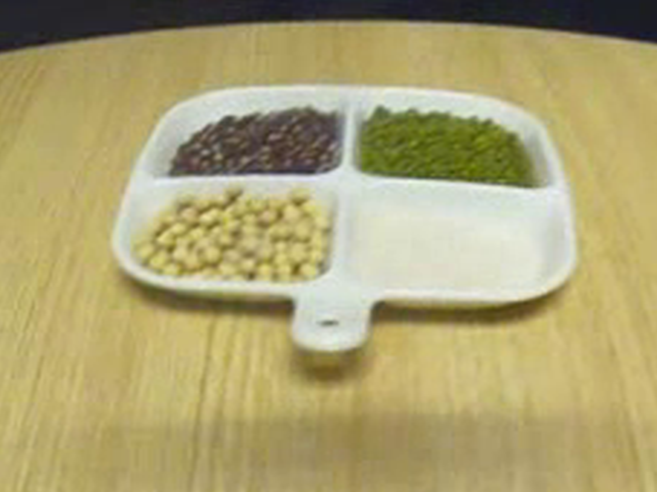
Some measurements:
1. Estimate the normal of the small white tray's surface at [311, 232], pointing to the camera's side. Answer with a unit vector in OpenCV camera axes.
(-0.06, -0.77, -0.64)
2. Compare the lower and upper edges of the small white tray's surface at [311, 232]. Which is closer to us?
lower
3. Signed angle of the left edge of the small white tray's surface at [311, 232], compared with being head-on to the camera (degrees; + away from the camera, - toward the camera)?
6
